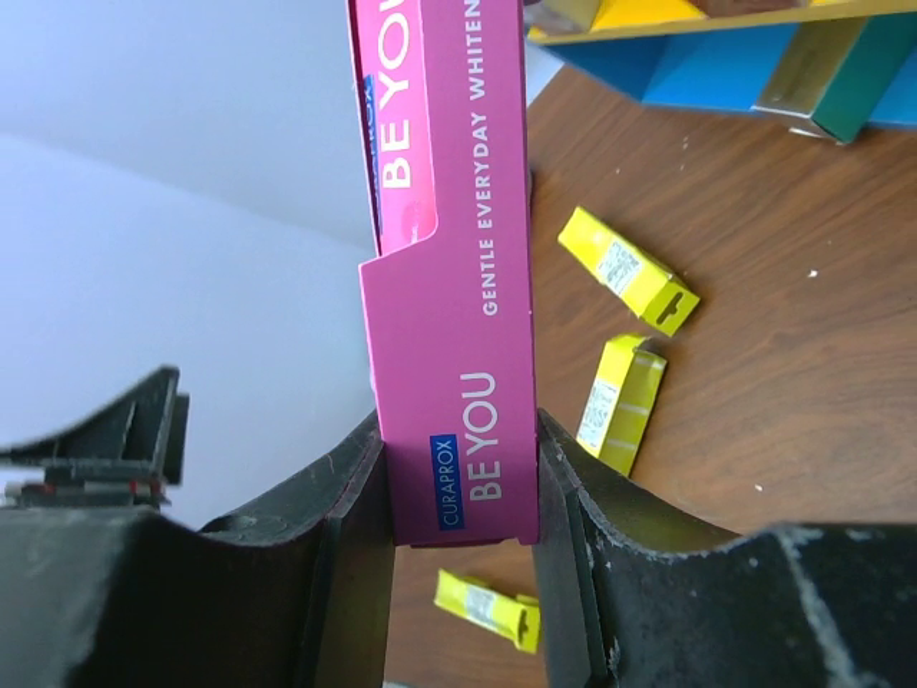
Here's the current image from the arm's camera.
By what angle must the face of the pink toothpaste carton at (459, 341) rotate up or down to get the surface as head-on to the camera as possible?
Turn it up by 14 degrees.
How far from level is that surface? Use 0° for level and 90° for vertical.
69 degrees.
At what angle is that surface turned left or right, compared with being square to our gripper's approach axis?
Right by 2 degrees.
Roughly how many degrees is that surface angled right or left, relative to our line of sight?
Right by 1 degree.
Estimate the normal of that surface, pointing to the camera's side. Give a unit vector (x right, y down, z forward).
x=0.01, y=0.24, z=-0.97
